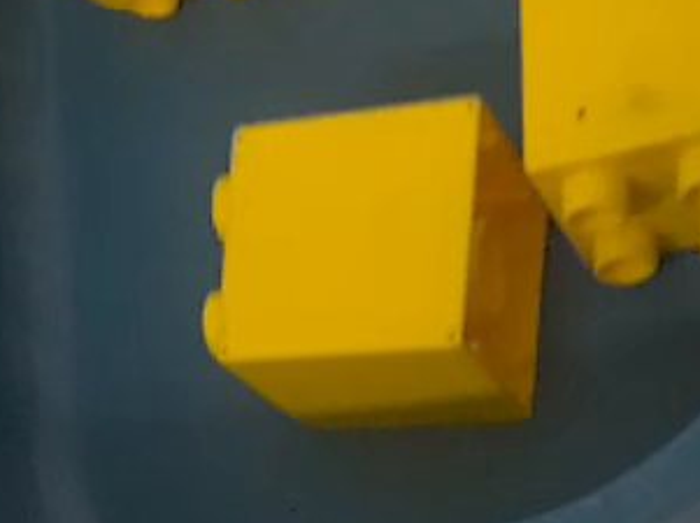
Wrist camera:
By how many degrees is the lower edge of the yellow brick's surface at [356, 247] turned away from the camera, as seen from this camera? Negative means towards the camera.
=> -22
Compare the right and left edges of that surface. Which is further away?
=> left
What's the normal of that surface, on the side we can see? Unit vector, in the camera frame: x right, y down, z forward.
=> (-0.40, -0.34, -0.85)
